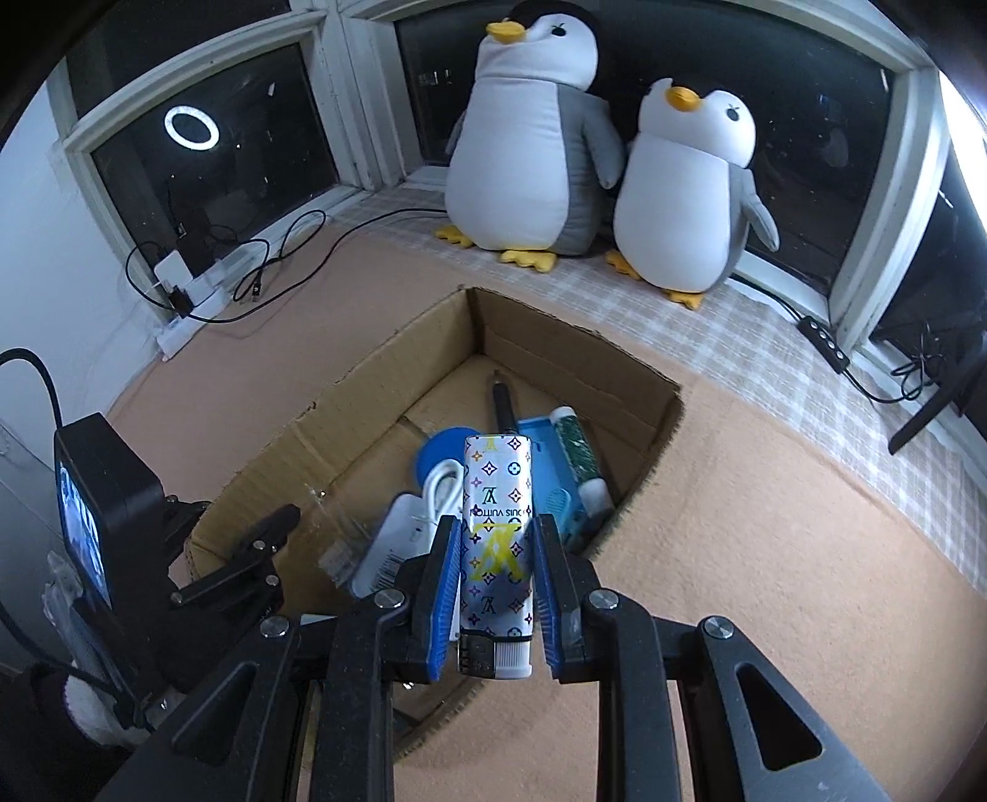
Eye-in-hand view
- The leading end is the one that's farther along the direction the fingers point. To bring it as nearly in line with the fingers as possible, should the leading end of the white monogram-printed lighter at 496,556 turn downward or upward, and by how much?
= turn it down by 55 deg
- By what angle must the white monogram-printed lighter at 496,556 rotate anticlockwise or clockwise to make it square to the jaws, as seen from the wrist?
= turn it anticlockwise by 2 deg
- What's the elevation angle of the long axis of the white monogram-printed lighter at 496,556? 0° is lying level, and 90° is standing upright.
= 13 deg
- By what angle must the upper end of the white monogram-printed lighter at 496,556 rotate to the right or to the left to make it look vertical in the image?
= turn it left by 1 deg
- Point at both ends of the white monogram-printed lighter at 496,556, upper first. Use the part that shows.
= 499,433 and 493,678
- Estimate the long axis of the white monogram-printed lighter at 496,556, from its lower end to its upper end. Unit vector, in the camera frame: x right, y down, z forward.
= x=0.03, y=-0.91, z=0.40
